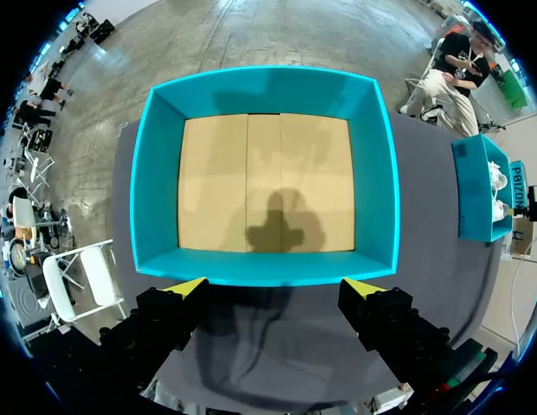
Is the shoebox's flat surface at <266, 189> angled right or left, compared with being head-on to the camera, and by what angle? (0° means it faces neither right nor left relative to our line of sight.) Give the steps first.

Normal (right, down, forward): [-0.03, -0.01, -1.00]
Result: 2° left.

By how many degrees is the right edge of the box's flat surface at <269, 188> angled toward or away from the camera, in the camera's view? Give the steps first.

Normal (right, down, forward): [-0.03, -0.01, -1.00]
Result: 1° toward the camera.

